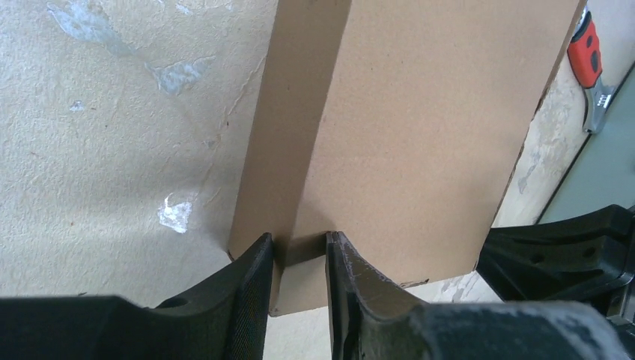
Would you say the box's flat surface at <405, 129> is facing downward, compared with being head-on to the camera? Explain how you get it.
Normal (right, down, forward): [0.55, 0.33, -0.77]
Result: Yes
